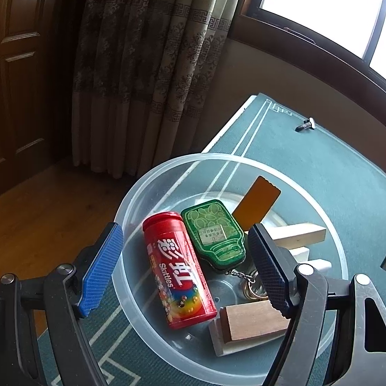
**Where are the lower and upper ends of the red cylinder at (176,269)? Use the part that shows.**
(194,324) and (161,212)

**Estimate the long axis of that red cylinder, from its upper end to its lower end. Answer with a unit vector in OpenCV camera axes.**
[0.30, 0.76, -0.57]

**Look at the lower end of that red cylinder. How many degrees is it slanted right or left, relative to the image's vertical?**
right by 16°

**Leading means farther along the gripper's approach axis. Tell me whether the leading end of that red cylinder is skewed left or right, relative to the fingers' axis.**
left

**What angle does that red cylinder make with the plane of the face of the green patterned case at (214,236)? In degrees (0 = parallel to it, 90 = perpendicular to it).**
6°

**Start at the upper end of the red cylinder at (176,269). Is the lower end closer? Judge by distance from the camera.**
yes

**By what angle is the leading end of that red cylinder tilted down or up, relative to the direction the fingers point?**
up by 30°

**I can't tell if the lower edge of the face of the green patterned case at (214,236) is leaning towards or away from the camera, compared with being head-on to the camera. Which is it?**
towards

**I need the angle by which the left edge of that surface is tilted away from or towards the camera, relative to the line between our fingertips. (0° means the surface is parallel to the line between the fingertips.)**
away by 3°

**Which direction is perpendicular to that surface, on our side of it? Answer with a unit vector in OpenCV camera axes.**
[-0.01, -0.68, -0.74]

